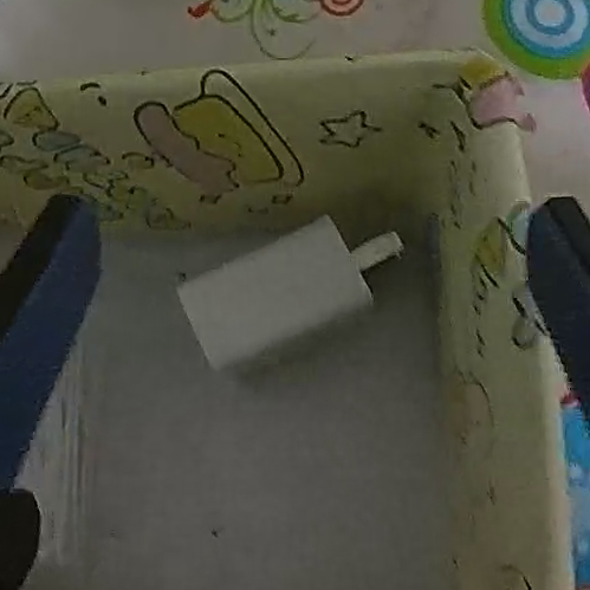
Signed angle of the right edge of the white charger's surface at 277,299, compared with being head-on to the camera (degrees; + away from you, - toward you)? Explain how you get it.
Normal (right, down, forward): x=-0.09, y=-0.10, z=-0.99
Result: -6
